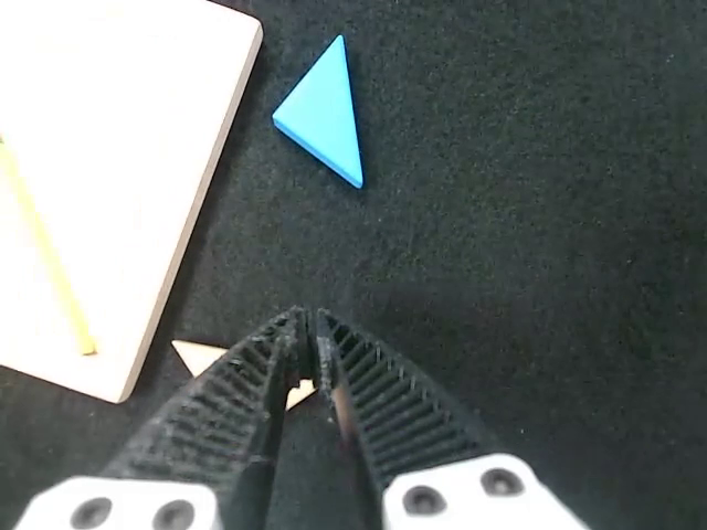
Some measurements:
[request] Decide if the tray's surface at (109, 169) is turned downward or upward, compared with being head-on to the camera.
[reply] upward
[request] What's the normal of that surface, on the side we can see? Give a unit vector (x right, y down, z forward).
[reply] (0.04, -0.09, -1.00)
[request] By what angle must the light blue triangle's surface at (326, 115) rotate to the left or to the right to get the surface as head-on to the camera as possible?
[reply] turn it 2 degrees to the left
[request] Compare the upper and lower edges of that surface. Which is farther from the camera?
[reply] the upper edge
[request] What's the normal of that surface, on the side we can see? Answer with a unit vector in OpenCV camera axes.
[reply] (0.08, -0.07, -0.99)
